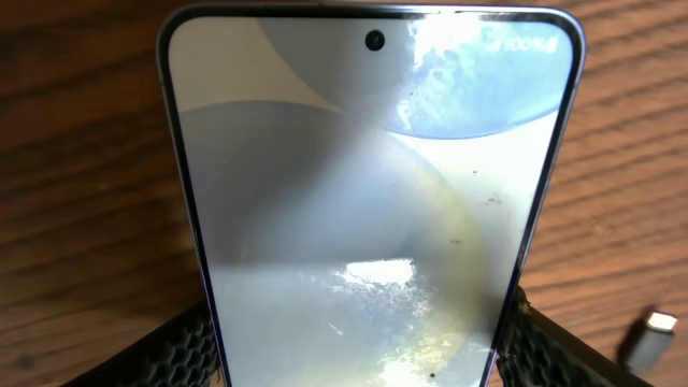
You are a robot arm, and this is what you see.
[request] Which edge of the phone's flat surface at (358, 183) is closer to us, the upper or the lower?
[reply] upper
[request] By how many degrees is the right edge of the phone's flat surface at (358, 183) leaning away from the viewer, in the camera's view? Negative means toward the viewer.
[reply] 4
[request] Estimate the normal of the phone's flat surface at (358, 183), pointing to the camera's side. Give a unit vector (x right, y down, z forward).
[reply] x=0.03, y=0.42, z=-0.91
